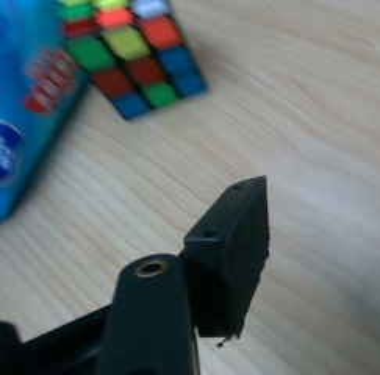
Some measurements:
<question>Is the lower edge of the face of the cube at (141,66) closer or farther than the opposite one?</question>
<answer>Farther.</answer>
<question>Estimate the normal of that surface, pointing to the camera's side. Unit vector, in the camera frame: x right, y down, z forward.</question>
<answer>[0.21, 0.74, -0.64]</answer>
